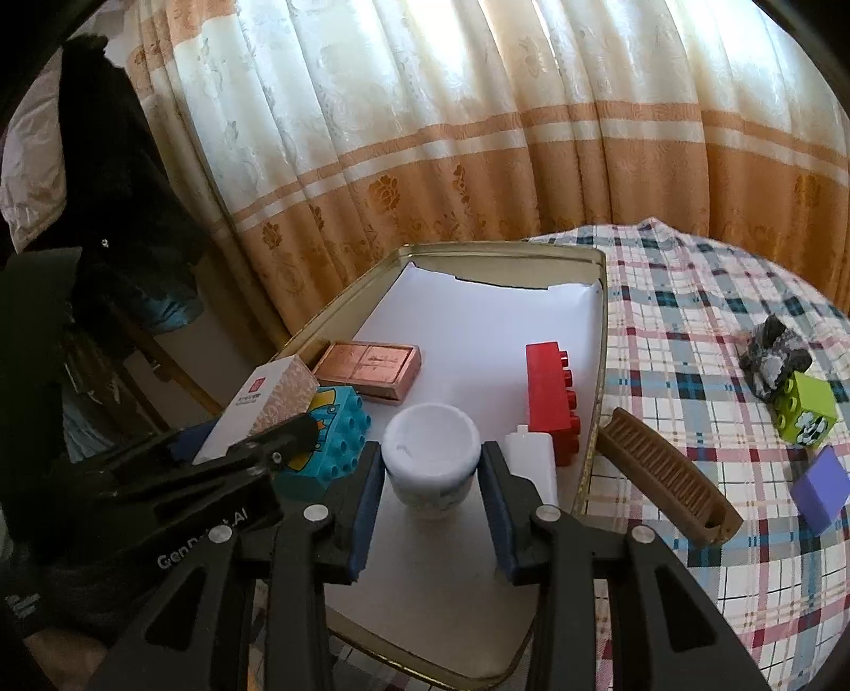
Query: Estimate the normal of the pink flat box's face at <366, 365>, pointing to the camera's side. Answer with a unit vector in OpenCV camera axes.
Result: (-0.19, -0.75, -0.63)
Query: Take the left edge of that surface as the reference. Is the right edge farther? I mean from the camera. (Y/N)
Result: N
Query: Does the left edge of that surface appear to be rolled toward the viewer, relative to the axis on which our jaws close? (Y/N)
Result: N
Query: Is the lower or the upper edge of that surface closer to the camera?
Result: lower
